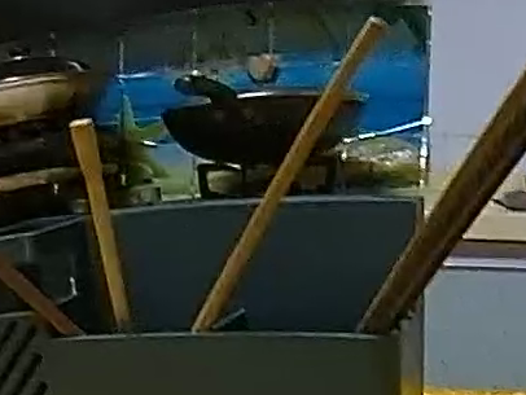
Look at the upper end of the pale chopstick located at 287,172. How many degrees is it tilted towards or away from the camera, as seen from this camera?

towards by 23 deg

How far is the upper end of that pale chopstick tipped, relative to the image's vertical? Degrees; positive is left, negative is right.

-30

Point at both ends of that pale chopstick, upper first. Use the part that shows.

380,19 and 202,333

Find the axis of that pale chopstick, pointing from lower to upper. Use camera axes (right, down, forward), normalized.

(0.41, -0.81, -0.41)

